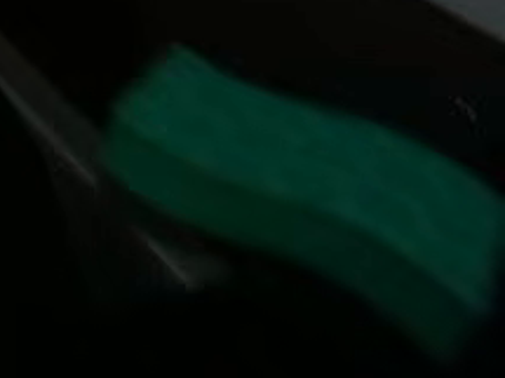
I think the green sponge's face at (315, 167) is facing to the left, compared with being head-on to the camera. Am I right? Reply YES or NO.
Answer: NO
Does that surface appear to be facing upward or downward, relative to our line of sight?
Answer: up
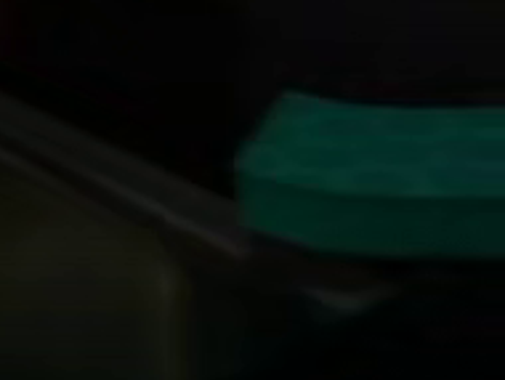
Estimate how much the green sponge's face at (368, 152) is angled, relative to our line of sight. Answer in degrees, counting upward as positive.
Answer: 58
